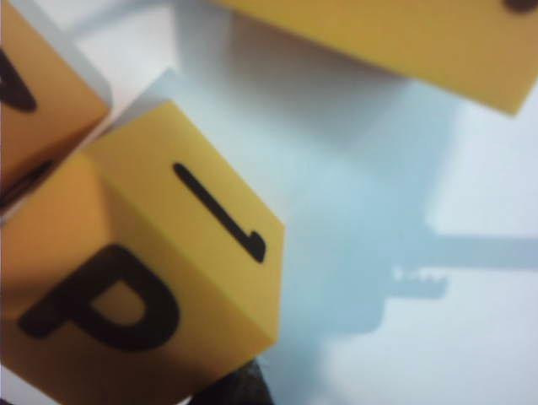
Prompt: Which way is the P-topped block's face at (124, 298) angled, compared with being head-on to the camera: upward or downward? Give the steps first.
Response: Normal (right, down, forward): x=-0.04, y=0.36, z=-0.93
Result: down

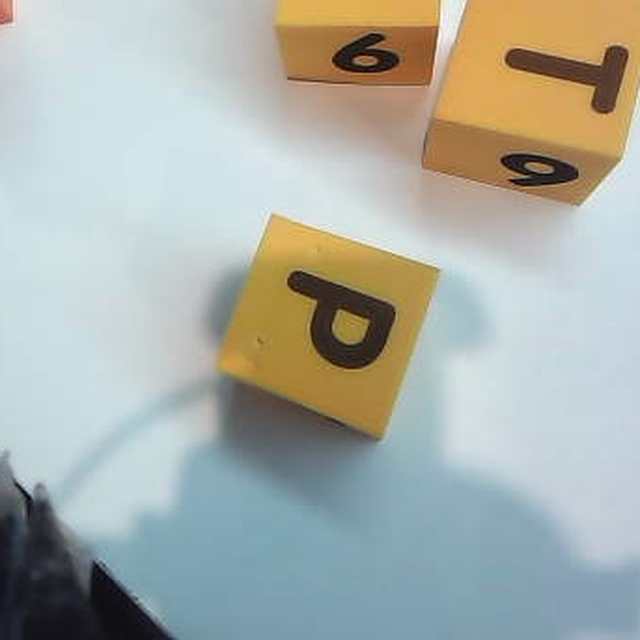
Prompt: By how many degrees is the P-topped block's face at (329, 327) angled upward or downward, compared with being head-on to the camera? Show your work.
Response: Normal (right, down, forward): x=-0.03, y=-0.14, z=-0.99
Result: up by 8 degrees

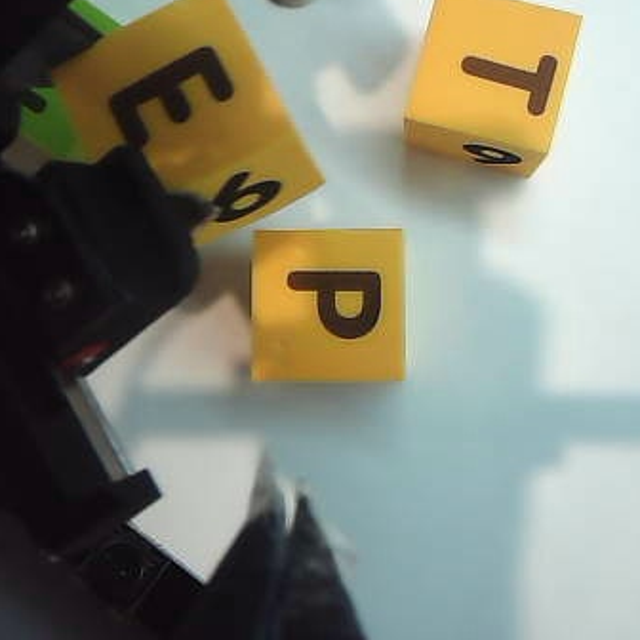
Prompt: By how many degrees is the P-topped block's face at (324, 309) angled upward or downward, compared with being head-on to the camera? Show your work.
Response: Normal (right, down, forward): x=-0.10, y=0.00, z=-0.99
Result: up by 1 degree

